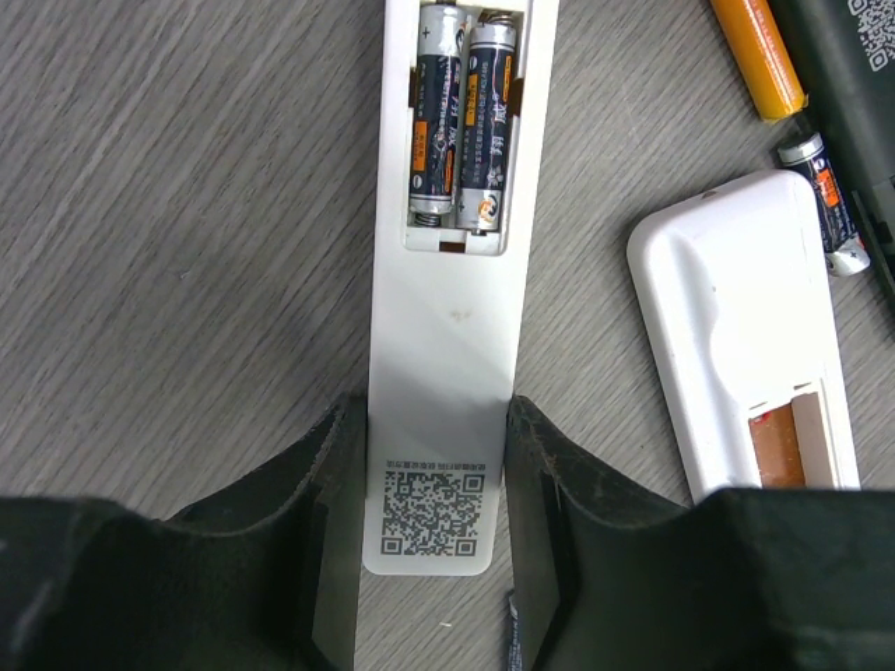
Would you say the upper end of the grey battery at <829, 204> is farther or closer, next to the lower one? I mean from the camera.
closer
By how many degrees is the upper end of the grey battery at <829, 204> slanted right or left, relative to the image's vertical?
20° left
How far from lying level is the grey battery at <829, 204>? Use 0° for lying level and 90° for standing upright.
2°
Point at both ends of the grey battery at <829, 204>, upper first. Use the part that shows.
<804, 135> and <854, 273>
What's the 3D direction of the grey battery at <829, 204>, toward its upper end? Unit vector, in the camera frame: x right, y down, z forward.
x=-0.55, y=-0.76, z=-0.34
